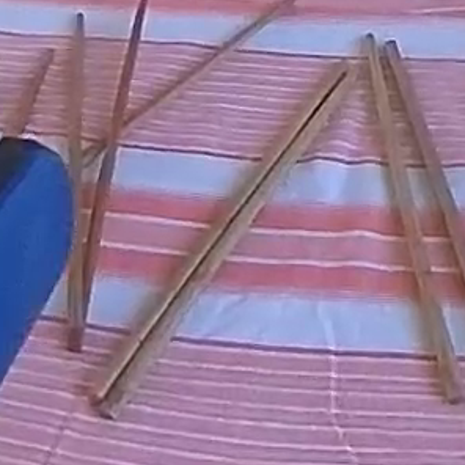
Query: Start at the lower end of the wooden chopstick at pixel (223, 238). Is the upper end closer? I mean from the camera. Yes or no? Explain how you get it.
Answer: Ends: upper (351, 64); lower (95, 408)
Axis, lower to upper (right, down, forward): x=0.49, y=-0.67, z=0.56
Result: no
